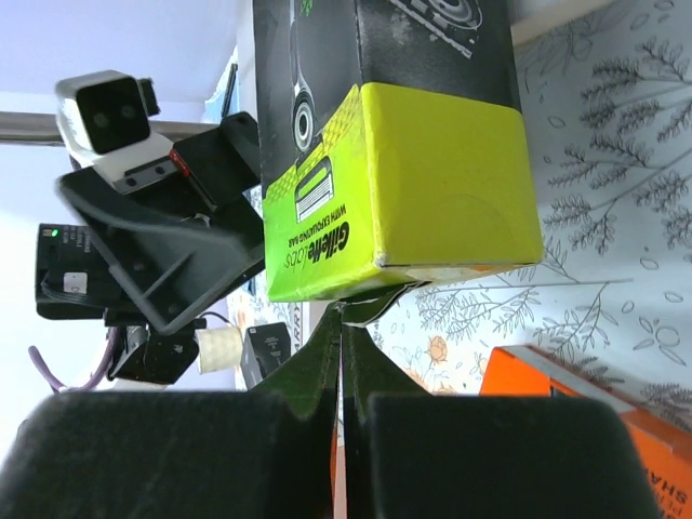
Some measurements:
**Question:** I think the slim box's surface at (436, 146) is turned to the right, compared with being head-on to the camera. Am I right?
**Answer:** yes

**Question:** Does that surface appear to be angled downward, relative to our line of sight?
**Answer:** no

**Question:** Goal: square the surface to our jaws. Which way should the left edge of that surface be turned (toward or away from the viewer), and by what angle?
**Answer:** turn it away from the viewer by 18 degrees

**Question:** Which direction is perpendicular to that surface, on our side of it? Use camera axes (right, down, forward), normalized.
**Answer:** (0.31, -0.20, -0.93)

